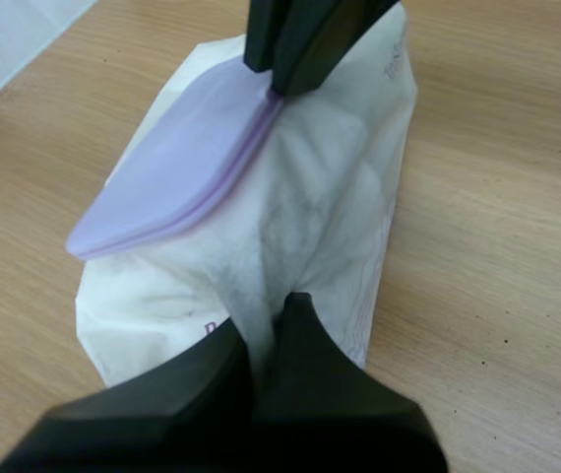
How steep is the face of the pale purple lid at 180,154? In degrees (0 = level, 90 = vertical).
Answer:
19°
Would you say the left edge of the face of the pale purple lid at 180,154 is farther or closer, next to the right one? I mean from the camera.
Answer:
Farther
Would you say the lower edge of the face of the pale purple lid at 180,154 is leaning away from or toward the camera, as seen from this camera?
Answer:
Toward
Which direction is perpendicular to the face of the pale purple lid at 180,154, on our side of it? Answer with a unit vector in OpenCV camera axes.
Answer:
x=-0.47, y=-0.52, z=-0.71
